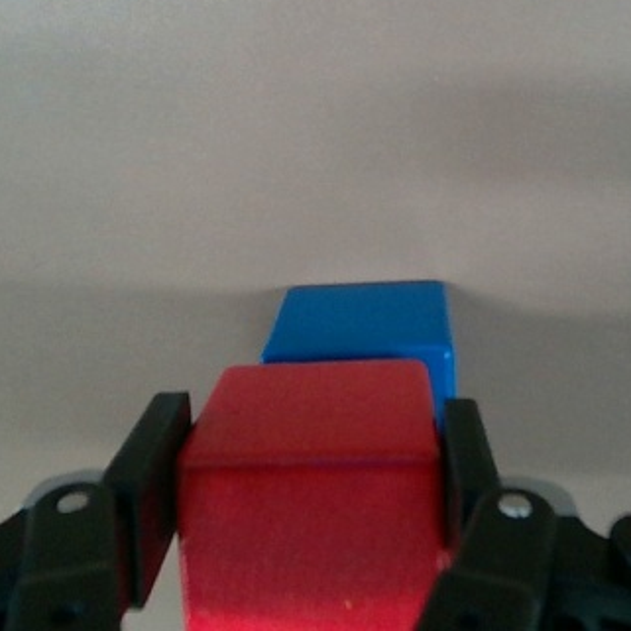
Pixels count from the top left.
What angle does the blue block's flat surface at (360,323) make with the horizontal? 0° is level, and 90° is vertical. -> 87°
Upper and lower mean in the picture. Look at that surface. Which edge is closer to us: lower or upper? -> The lower edge
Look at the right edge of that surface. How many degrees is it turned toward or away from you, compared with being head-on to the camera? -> 7° toward me
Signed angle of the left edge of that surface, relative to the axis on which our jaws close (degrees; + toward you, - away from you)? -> -2
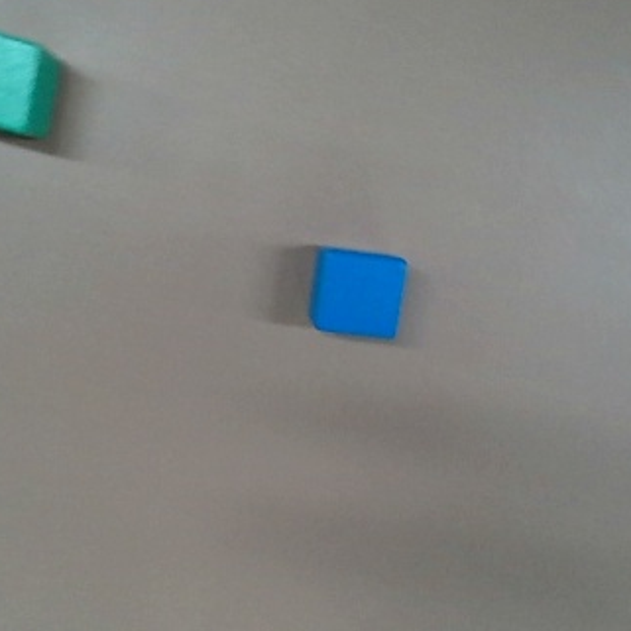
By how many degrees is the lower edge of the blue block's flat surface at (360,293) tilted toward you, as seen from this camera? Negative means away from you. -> -5
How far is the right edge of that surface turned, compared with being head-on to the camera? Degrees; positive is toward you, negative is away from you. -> -8
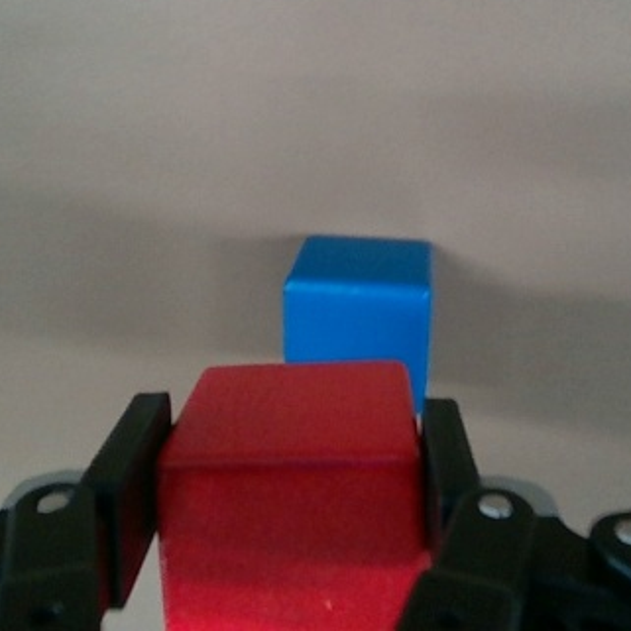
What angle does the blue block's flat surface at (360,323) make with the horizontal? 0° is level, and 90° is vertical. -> 1°
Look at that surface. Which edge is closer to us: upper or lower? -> The upper edge
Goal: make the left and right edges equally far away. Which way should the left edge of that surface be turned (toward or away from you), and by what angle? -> Turn it 7° toward me
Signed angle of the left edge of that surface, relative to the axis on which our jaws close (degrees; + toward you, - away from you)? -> -8
